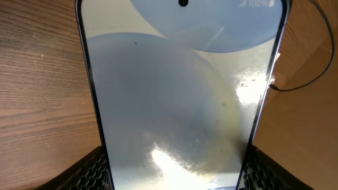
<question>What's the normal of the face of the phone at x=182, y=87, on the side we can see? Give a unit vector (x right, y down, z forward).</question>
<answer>[0.01, 0.39, -0.92]</answer>
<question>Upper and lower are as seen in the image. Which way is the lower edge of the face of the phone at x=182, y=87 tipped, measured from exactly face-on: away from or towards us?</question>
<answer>away from us</answer>
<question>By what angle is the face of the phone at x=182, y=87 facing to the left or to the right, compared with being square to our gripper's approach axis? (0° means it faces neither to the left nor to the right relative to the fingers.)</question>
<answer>to the right by 1°</answer>
